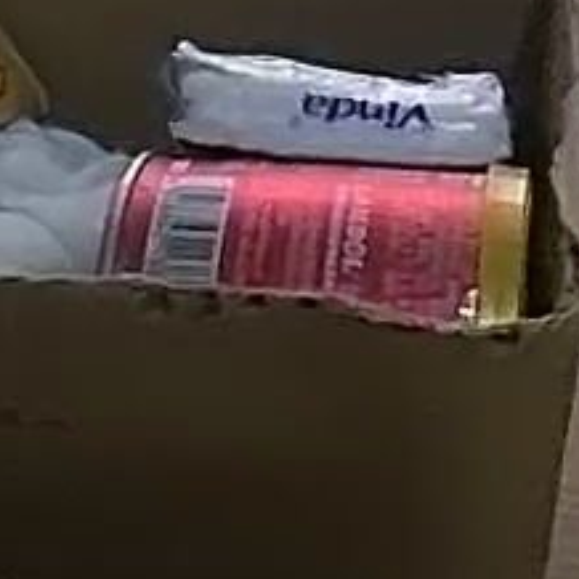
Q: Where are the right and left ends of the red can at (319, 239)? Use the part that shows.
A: (540, 265) and (98, 217)
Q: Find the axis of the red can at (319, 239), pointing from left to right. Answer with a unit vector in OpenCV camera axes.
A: (0.98, 0.11, -0.17)
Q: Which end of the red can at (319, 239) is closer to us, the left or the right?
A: right
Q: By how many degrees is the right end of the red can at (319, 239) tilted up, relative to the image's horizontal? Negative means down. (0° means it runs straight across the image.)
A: -6
